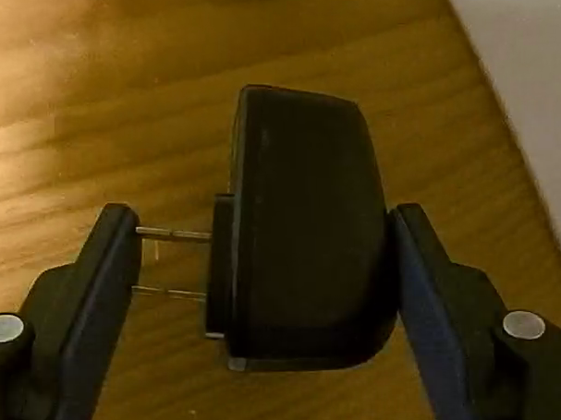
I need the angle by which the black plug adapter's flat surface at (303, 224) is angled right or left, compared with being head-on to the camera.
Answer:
15 degrees right
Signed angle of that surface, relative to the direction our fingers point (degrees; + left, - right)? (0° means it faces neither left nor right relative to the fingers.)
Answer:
-13
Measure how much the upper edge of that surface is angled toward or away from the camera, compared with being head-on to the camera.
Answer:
14 degrees away
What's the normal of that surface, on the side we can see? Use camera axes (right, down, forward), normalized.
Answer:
x=0.21, y=-0.26, z=-0.94
